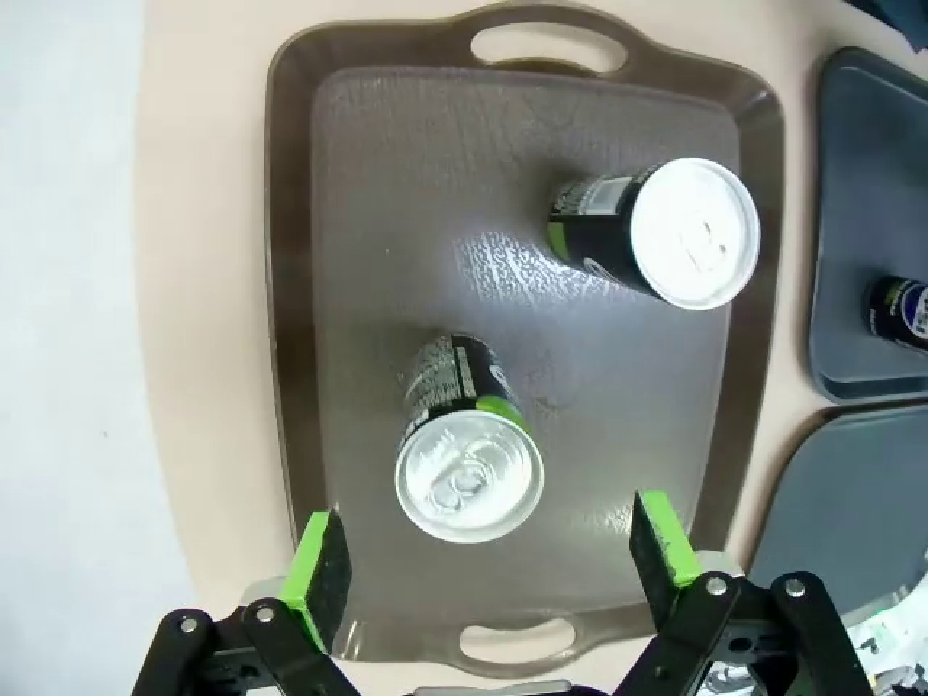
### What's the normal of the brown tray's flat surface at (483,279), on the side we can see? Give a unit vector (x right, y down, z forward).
[0.10, 0.26, -0.96]

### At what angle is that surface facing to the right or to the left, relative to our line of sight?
right by 8 degrees

